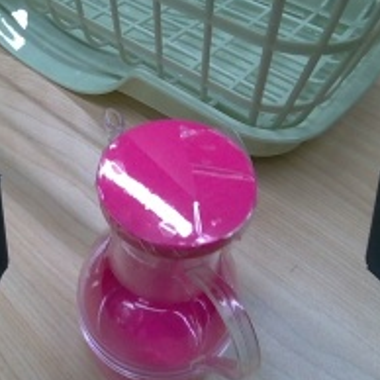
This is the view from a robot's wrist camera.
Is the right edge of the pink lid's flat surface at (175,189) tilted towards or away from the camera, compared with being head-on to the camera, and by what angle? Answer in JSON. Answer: {"direction": "away", "degrees": 7}
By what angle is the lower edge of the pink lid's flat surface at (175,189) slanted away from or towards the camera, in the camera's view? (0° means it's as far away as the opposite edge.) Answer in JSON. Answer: {"direction": "towards", "degrees": 35}
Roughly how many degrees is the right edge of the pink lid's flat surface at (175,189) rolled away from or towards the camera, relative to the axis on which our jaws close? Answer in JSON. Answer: {"direction": "away", "degrees": 2}
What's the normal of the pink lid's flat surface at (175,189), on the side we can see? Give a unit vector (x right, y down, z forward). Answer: [0.13, -0.57, -0.81]
